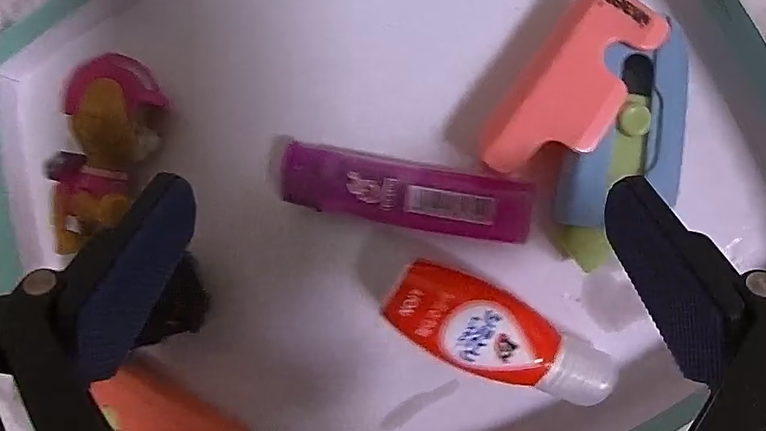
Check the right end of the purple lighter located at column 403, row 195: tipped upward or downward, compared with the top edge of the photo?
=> down
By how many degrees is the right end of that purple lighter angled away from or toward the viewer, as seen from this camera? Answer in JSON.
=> {"direction": "toward", "degrees": 10}
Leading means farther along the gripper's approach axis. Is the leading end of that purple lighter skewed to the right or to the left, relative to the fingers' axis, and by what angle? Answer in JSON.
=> {"direction": "left", "degrees": 75}
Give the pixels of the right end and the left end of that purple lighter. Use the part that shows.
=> column 531, row 218 and column 277, row 164
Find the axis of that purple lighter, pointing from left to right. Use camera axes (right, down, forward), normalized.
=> [0.96, 0.22, -0.19]
